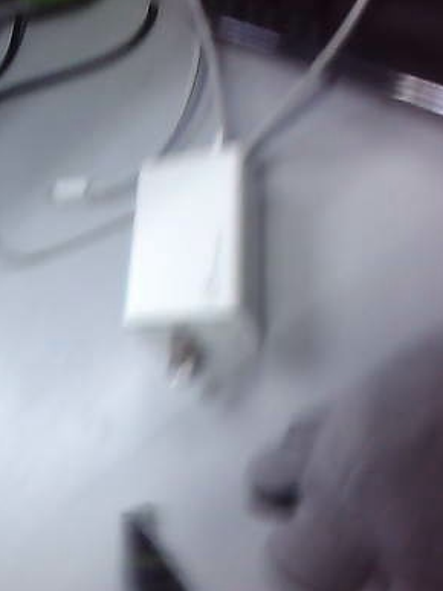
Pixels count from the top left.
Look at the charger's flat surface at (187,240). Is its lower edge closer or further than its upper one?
Closer

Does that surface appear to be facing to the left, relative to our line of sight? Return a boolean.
True

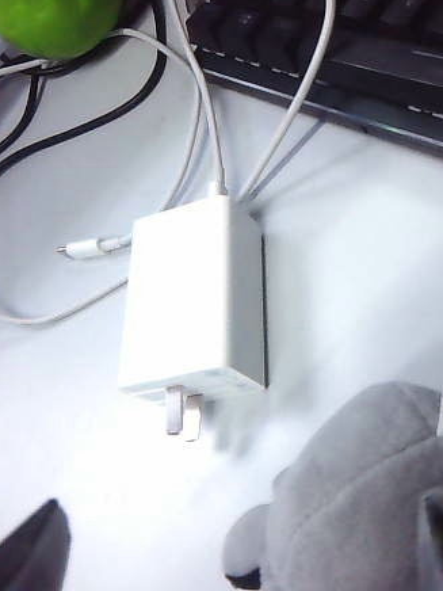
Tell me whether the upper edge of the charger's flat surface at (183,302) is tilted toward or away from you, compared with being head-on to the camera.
Away

